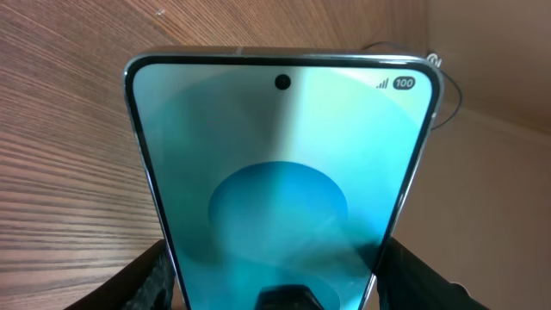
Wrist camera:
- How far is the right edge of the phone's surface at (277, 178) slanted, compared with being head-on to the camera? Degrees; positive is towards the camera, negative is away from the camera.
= -1
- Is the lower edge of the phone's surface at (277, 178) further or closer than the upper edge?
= Further.
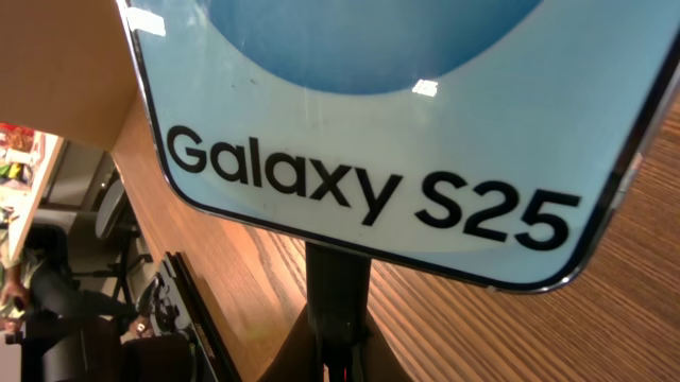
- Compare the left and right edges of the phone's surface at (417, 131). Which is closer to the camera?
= Right.
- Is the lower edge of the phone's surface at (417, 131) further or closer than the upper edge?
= Further.
